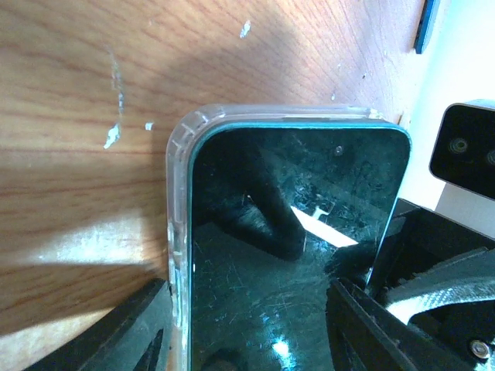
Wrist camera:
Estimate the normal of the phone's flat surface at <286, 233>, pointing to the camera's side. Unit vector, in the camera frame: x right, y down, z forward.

(0.40, 0.38, -0.83)

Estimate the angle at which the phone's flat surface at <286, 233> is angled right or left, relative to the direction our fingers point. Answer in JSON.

{"direction": "right", "degrees": 24}

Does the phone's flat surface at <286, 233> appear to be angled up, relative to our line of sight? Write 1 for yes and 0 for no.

0

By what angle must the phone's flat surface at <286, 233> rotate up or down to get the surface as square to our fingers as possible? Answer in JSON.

{"turn": "none", "degrees": 0}

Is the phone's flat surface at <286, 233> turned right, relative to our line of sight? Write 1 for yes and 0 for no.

1

